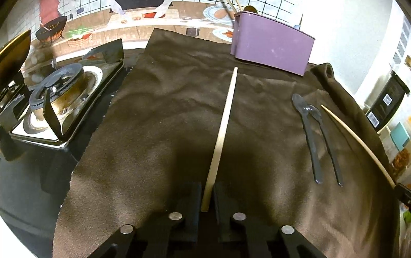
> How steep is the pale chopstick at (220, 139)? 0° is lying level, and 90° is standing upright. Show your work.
Ends: lower (202, 211); upper (236, 66)
Axis, upper to lower (right, down, forward): [-0.23, 0.71, -0.67]
Up: [0.13, -0.66, -0.74]
Result: 0 degrees
